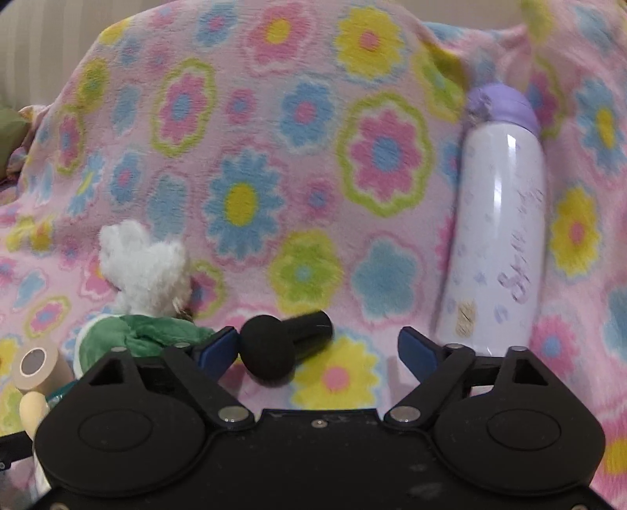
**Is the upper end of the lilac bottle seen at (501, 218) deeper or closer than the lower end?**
Deeper.

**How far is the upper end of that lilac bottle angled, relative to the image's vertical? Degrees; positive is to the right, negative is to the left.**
5

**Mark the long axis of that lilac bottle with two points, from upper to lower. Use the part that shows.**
(500, 82) and (476, 353)

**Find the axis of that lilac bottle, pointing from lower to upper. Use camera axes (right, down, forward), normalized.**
(0.25, -0.96, 0.11)

